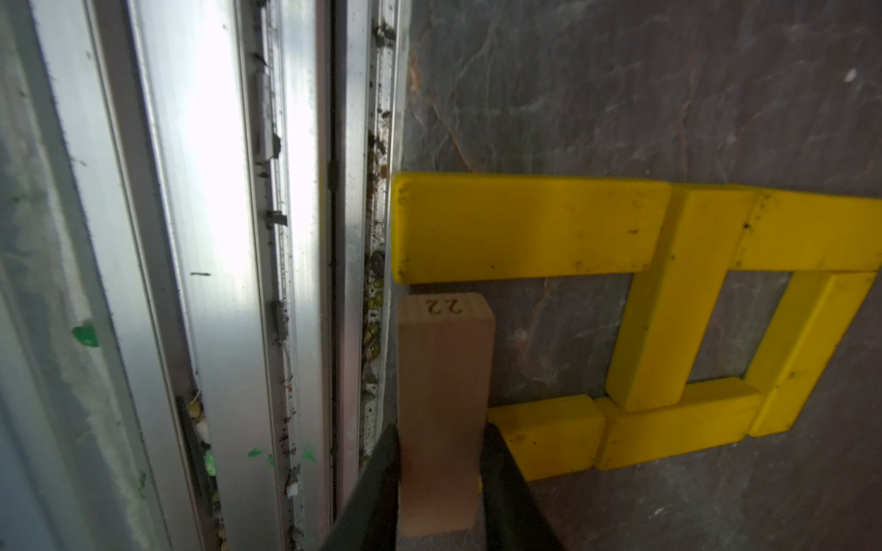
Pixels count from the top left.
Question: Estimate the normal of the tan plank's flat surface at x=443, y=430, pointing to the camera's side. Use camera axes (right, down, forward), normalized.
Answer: x=0.17, y=0.32, z=-0.93

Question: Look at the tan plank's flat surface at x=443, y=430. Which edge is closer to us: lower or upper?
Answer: the upper edge

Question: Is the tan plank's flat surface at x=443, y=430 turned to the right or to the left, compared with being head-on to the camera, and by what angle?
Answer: 14 deg to the right

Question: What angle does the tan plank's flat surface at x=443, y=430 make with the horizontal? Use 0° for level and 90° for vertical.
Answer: 6 deg

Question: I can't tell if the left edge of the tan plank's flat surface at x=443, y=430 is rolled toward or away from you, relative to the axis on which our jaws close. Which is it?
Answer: toward me

